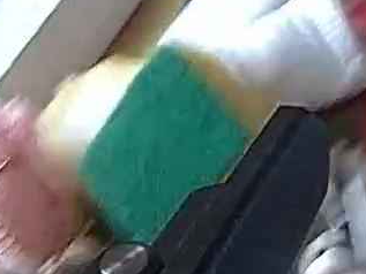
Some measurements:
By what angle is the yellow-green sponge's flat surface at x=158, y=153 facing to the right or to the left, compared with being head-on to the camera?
32° left
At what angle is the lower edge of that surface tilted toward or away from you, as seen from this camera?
2° away
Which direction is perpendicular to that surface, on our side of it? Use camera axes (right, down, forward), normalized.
(-0.50, 0.02, -0.87)
